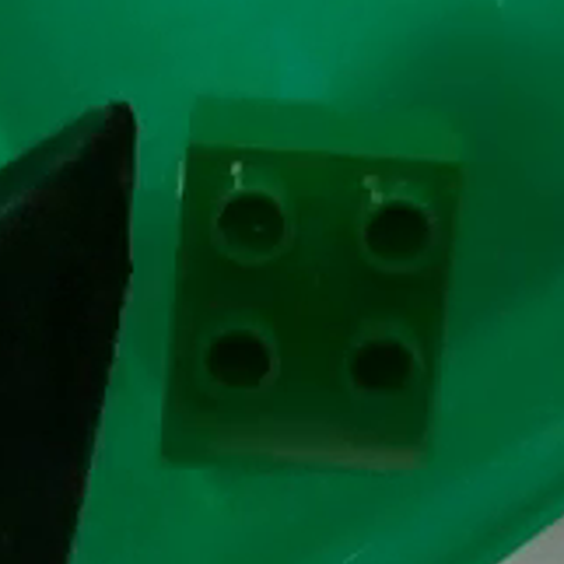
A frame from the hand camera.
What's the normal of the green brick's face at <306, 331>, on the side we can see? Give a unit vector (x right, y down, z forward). [0.06, 0.33, -0.94]
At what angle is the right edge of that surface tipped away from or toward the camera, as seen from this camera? 5° away from the camera.
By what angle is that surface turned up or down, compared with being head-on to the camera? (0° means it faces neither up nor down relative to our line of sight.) 22° down.
